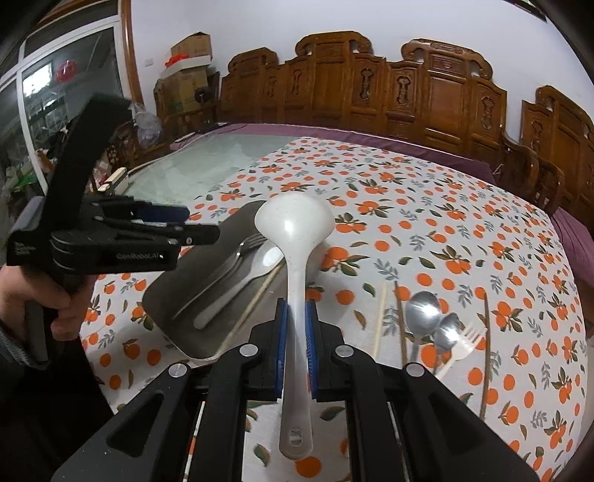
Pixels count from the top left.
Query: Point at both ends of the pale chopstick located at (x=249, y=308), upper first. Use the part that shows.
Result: (x=281, y=262) and (x=218, y=354)
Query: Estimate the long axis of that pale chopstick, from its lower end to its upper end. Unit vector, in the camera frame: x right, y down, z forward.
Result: [0.43, -0.63, 0.64]
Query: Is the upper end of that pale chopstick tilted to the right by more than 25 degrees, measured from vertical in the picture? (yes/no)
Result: yes
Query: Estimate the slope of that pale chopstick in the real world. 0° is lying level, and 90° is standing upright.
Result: 1 degree
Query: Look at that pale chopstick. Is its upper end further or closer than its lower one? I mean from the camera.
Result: further
